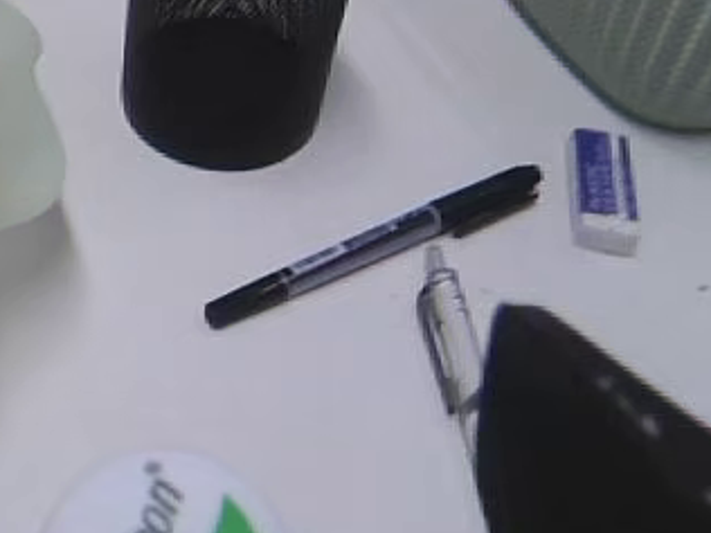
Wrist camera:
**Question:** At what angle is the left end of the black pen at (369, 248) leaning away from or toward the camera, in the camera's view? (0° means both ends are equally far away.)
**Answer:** 32° toward the camera

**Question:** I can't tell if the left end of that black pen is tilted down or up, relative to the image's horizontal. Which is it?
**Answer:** Down

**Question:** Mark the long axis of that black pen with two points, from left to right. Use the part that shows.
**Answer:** (205, 316) and (542, 177)

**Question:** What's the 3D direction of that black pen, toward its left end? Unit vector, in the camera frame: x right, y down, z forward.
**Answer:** [-0.80, 0.35, -0.49]

